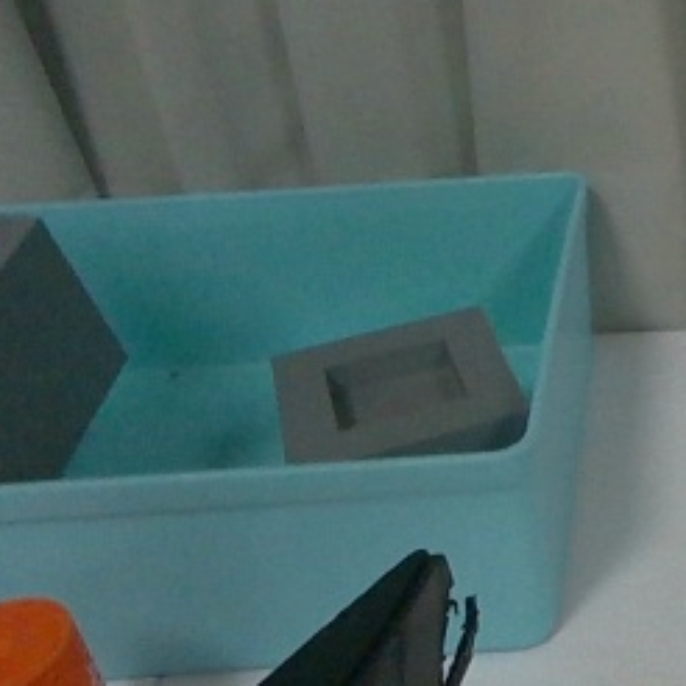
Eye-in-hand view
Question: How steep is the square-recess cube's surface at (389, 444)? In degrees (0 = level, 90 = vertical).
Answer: 2 degrees.

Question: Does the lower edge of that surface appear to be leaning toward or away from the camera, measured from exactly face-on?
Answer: Toward.

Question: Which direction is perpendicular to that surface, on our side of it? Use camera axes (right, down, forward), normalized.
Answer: x=-0.23, y=-0.84, z=-0.50

